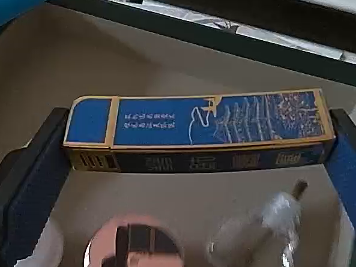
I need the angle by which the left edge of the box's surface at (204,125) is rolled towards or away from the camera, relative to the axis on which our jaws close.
2° away
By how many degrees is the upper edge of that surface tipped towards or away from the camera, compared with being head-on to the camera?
34° away
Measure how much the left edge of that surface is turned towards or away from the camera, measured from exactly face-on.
1° away
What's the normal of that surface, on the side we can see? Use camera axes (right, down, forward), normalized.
x=-0.06, y=-0.54, z=-0.84
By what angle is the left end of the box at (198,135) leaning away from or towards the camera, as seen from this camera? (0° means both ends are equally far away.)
0°
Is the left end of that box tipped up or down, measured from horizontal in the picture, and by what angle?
2° down
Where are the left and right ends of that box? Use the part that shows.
(63,134) and (332,125)
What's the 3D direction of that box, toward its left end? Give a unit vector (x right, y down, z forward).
x=-1.00, y=0.03, z=0.06
